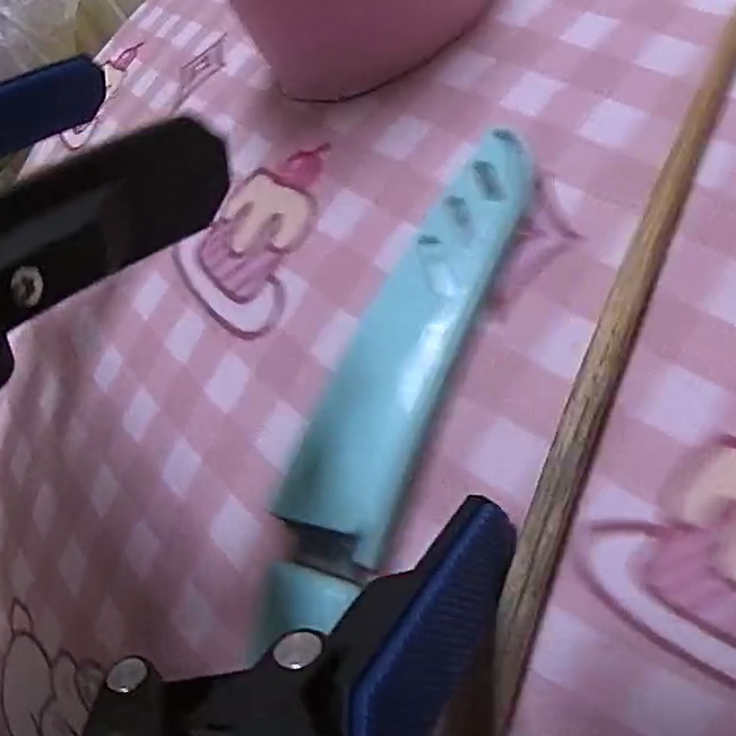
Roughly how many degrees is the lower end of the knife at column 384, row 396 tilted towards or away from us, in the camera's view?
6 degrees towards
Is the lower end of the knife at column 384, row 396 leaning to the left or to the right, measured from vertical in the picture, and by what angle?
23 degrees left
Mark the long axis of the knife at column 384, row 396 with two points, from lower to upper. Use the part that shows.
column 289, row 669 and column 518, row 135
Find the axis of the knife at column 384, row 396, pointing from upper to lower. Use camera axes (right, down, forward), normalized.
[-0.44, 0.89, -0.12]
